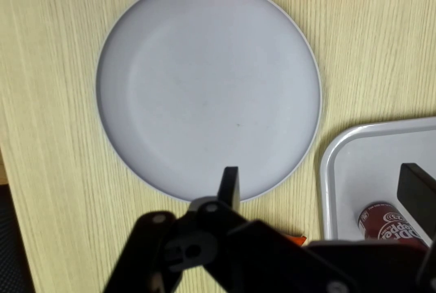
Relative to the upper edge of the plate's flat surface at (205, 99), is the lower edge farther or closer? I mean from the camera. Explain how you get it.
Normal (right, down, forward): x=-0.14, y=0.29, z=-0.94
Result: farther
